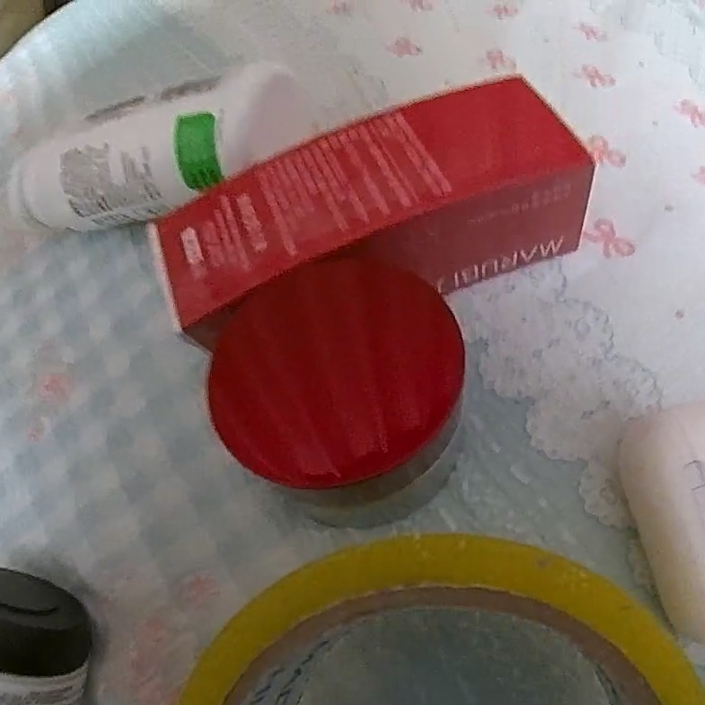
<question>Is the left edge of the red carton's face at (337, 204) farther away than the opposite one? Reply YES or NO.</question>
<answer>YES</answer>
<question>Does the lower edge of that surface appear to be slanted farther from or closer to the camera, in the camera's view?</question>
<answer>Closer.</answer>
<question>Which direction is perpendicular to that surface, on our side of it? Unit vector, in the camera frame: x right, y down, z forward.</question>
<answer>x=-0.24, y=-0.39, z=-0.89</answer>
